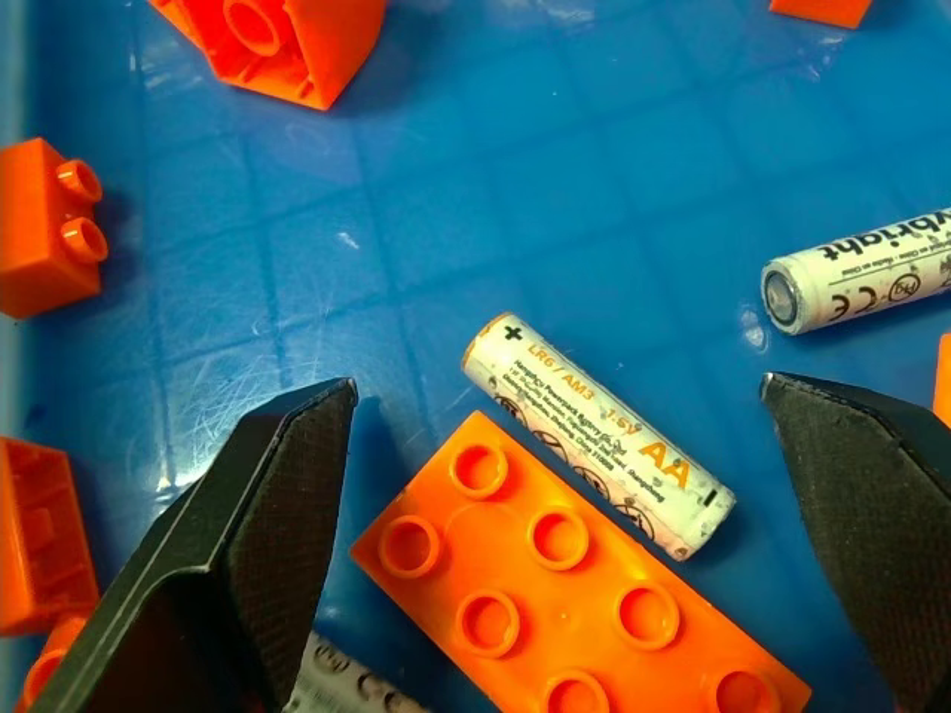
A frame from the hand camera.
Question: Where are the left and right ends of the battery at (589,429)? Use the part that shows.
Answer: (479,332) and (711,537)

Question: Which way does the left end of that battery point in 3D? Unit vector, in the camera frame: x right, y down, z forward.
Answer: [-0.70, -0.64, 0.30]

